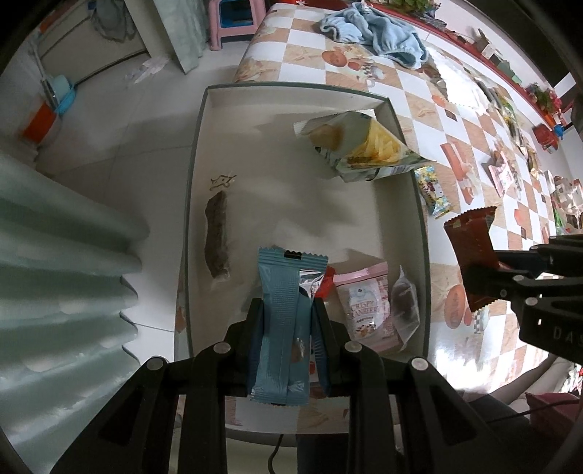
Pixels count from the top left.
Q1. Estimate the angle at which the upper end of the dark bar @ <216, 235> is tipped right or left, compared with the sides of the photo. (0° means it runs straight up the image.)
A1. Left by 2°

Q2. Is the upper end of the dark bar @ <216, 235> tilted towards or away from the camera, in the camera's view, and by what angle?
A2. Away by 7°

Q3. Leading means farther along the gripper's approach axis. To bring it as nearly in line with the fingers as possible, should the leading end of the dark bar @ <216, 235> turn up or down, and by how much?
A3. Turn it down by 73°

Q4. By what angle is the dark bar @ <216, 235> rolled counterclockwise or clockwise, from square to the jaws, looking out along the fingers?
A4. Counterclockwise by 4°

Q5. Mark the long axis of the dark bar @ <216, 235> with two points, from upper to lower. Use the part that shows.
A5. <216, 190> and <218, 280>

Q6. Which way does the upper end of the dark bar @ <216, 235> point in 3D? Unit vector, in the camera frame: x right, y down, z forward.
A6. (-0.06, -0.99, 0.09)

